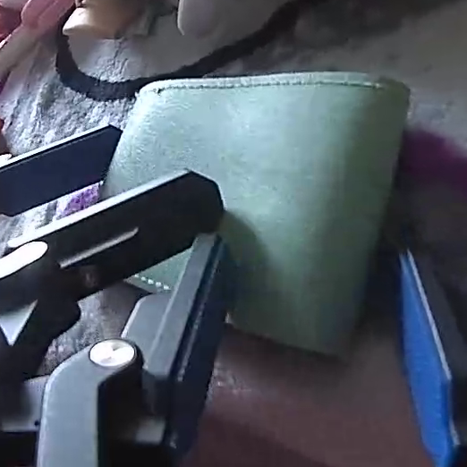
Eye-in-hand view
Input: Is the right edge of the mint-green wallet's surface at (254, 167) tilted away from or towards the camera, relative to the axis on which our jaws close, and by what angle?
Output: Towards the camera by 31 degrees.
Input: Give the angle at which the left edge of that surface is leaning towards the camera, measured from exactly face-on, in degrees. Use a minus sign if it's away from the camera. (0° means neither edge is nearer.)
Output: -40
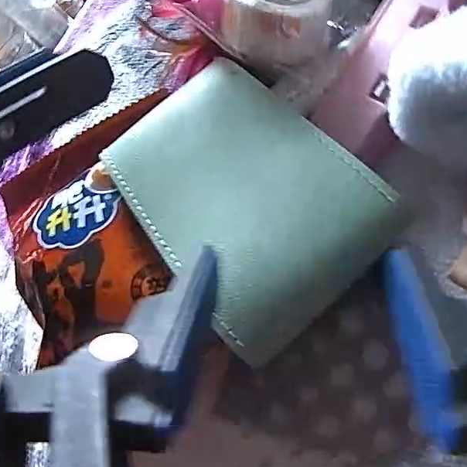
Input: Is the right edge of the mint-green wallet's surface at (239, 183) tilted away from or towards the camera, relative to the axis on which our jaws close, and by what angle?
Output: Towards the camera by 15 degrees.
